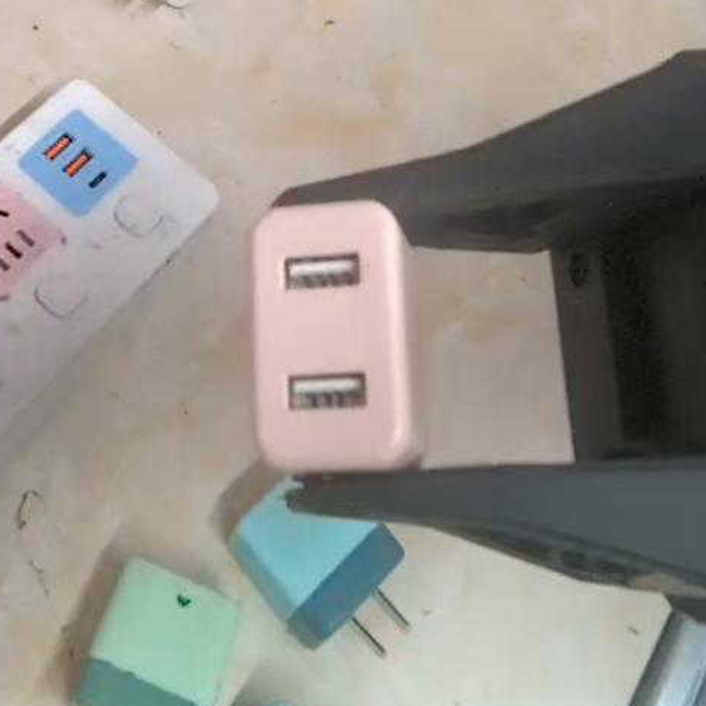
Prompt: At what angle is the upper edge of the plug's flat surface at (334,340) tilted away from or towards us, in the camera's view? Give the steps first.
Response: Normal (right, down, forward): (-0.13, -0.10, -0.99)
Result: 7° away

